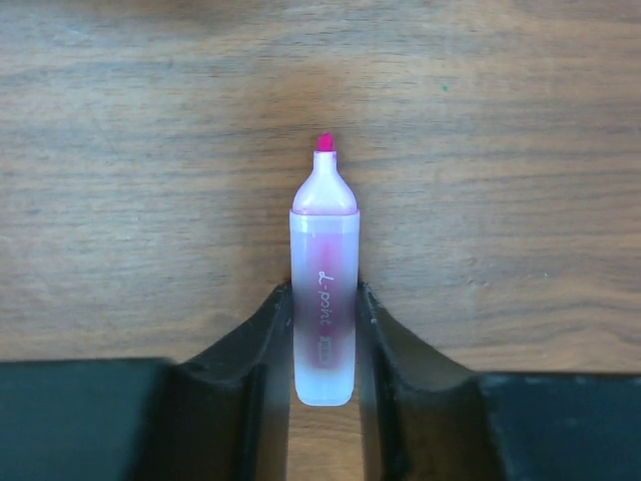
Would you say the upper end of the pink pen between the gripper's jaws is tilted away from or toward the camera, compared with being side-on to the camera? Toward
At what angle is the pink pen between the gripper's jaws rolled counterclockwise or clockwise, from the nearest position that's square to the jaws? Clockwise by 1 deg
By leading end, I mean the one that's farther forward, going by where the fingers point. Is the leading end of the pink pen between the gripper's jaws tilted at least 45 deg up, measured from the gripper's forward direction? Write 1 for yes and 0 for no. 1
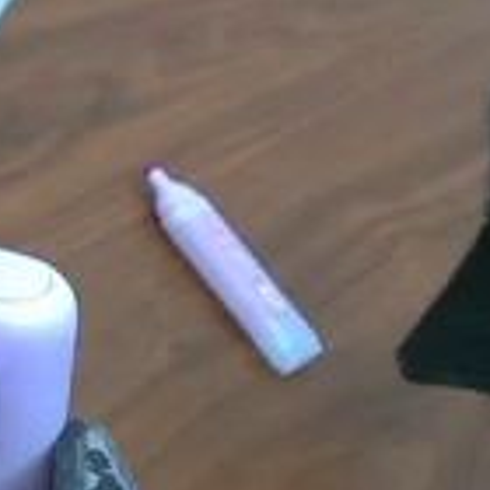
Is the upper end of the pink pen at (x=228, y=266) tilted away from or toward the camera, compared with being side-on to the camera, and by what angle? Away by 13 deg
